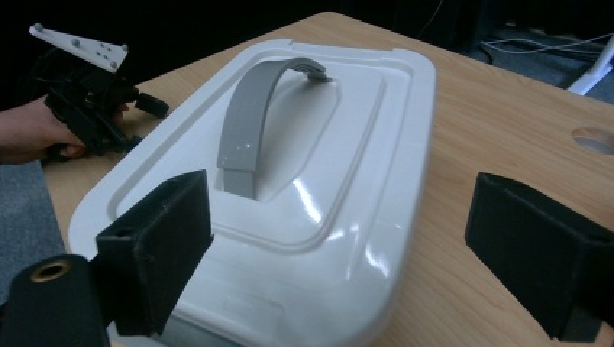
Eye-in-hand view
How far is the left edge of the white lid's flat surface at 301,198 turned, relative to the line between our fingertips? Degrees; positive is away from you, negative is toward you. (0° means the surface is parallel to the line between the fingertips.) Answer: 4
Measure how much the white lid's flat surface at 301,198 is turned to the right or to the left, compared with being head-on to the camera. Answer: 5° left
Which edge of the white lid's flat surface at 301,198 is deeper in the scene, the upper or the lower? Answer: Upper
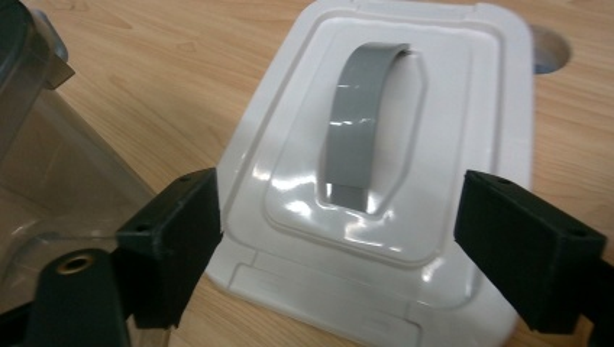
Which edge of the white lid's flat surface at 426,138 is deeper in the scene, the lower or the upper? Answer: Upper
